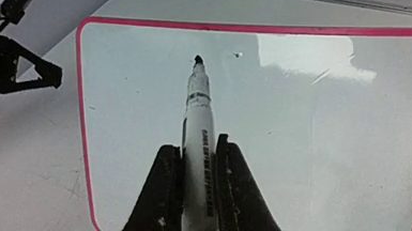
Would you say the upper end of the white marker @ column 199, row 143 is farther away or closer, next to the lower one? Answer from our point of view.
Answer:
farther away
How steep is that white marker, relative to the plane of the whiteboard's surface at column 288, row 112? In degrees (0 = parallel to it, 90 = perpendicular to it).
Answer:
56 degrees
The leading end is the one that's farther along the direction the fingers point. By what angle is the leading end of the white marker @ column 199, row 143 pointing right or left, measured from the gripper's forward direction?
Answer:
right by 1 degree
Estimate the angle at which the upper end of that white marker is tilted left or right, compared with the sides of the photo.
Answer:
right by 1 degree
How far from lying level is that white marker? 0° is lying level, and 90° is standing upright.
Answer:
14 degrees
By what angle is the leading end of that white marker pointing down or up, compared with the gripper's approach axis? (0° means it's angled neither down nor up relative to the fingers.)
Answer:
down by 11 degrees
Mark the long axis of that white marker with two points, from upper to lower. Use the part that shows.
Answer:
column 200, row 56 and column 198, row 230
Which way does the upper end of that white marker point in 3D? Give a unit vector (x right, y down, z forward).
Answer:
[-0.01, -0.61, 0.79]
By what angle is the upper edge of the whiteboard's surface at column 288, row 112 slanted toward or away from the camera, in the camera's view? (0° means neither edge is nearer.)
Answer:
toward by 19 degrees
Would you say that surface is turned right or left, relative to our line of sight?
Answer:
left
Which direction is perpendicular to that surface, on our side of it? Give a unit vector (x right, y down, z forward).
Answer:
[-0.48, 0.30, -0.82]
